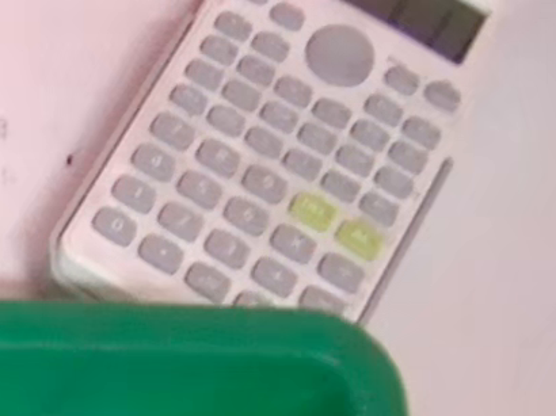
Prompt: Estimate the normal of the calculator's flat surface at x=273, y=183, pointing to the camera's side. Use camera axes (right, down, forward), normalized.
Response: x=0.58, y=-0.57, z=-0.58

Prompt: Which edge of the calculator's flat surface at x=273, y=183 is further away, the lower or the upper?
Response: the upper edge

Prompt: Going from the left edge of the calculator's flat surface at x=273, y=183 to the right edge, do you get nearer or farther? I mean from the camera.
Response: farther

